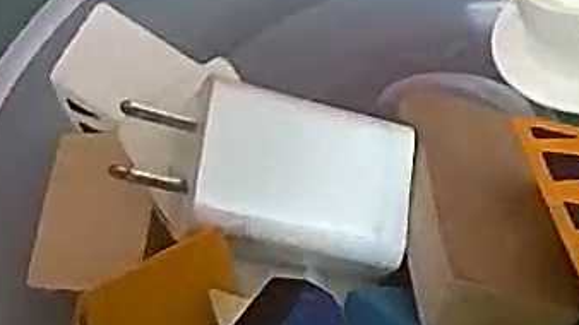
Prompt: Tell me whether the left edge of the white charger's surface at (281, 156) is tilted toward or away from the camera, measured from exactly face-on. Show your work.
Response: Normal (right, down, forward): (0.25, -0.23, -0.94)
Result: Toward

